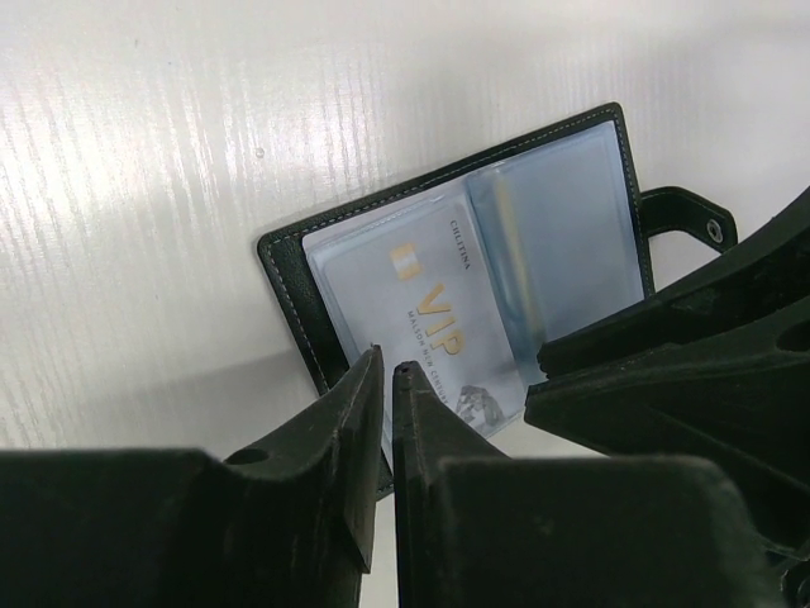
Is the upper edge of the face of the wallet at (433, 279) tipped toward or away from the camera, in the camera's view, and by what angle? Toward the camera by 3 degrees.
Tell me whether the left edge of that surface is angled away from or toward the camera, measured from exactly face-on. Toward the camera.
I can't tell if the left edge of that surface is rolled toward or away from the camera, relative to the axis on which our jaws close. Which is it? Toward the camera.
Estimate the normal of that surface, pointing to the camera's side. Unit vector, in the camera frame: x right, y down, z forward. [0.32, 0.09, -0.94]
